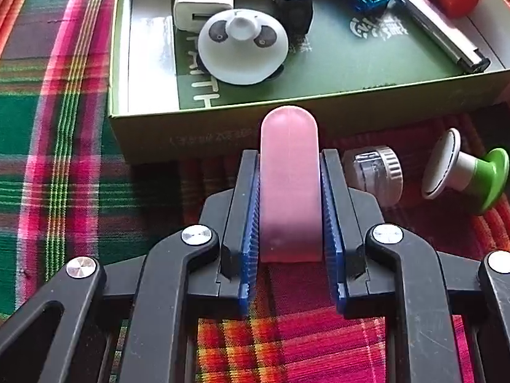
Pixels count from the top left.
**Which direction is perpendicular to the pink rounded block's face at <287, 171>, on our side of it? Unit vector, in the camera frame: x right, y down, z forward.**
[-0.06, -0.33, -0.94]

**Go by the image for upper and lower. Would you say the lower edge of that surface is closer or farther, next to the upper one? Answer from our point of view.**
Closer

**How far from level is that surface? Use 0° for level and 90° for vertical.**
8°

